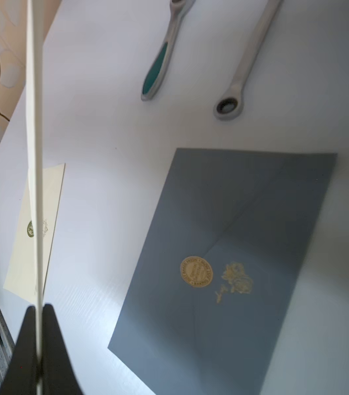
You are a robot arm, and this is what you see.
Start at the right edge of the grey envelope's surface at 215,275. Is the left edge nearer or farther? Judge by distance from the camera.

Farther.

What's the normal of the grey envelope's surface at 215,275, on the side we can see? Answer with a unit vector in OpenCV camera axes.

x=-0.34, y=-0.28, z=-0.90

